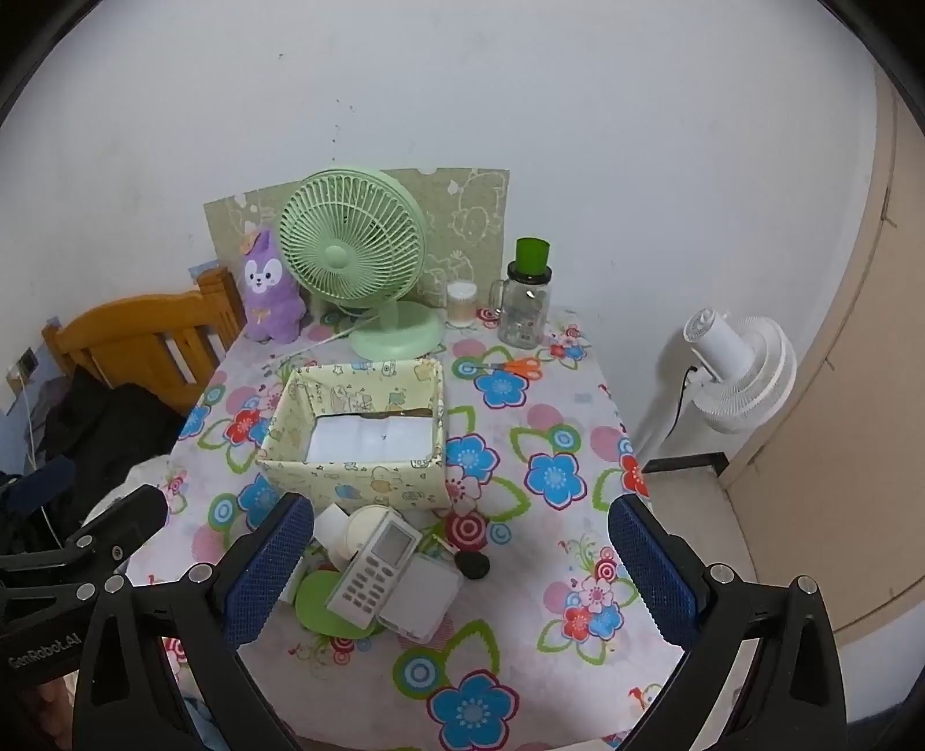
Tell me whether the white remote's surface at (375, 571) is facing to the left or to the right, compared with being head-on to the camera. right
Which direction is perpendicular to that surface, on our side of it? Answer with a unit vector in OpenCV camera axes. (0.55, -0.41, -0.73)
